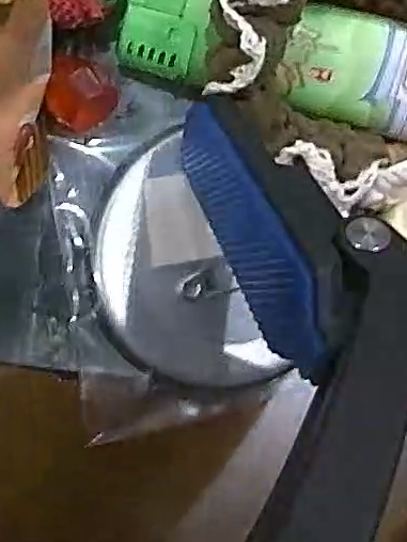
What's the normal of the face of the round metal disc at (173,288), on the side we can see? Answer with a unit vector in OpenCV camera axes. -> (0.24, -0.02, -0.97)
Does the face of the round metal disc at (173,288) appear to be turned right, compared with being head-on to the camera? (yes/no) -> Yes
